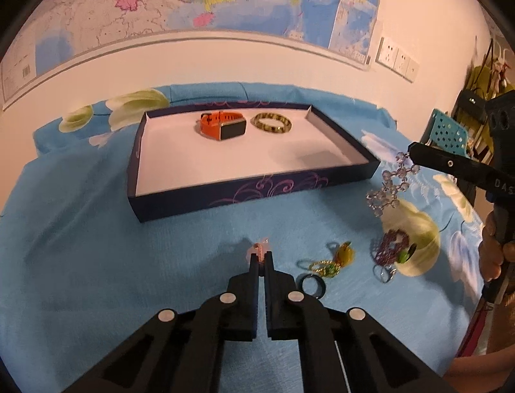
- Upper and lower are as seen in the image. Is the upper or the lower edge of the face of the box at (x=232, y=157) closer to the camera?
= lower
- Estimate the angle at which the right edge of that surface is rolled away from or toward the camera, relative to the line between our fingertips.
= away by 9 deg
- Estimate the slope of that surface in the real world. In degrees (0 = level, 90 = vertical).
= 1 deg
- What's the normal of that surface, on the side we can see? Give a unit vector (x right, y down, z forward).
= x=0.16, y=-0.68, z=-0.72
